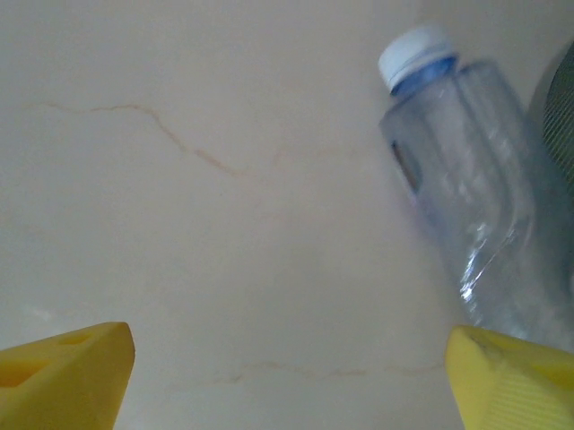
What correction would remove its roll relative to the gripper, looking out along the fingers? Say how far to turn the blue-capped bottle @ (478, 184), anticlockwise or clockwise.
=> Turn it 23° clockwise.
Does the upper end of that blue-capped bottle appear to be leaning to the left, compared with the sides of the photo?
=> Yes.
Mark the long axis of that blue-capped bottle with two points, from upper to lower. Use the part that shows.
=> (412, 29) and (549, 354)
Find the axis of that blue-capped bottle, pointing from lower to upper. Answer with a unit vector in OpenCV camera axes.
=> (-0.32, -0.94, 0.12)
